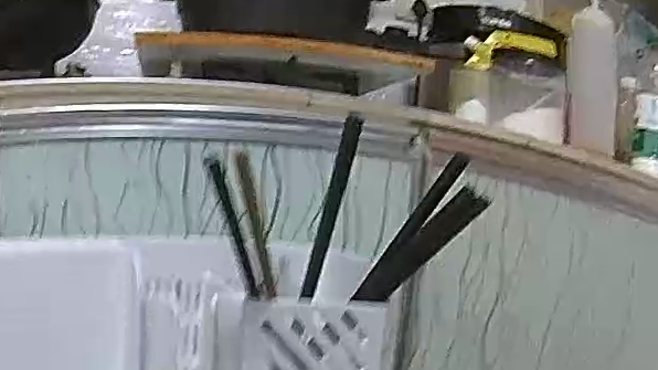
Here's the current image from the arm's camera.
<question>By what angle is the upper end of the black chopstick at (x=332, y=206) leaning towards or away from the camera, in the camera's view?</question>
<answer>29 degrees towards</answer>
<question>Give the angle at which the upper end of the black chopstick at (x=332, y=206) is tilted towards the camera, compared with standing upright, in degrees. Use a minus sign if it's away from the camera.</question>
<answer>26</answer>
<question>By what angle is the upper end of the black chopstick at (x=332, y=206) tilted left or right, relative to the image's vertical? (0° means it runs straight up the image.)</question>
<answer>15 degrees right</answer>
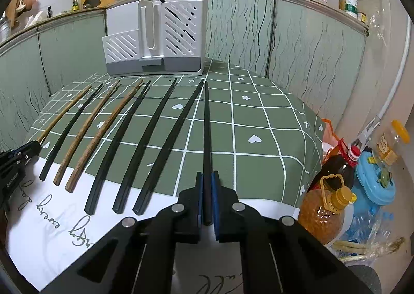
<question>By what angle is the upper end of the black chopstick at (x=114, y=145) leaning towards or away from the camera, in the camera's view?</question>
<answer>47 degrees away</answer>
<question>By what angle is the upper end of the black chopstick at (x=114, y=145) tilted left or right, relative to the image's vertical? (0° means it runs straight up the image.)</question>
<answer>25 degrees right</answer>
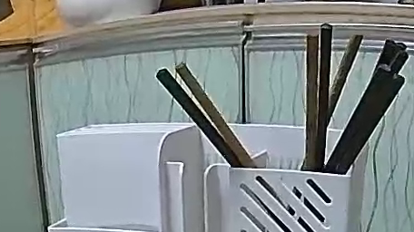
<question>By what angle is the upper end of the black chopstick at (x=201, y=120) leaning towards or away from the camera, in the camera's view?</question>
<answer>16 degrees towards</answer>
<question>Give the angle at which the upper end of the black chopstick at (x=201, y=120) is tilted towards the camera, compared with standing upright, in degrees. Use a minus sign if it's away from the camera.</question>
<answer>14</answer>
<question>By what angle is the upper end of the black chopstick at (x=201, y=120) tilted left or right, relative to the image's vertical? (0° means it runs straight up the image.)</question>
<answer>40 degrees left</answer>
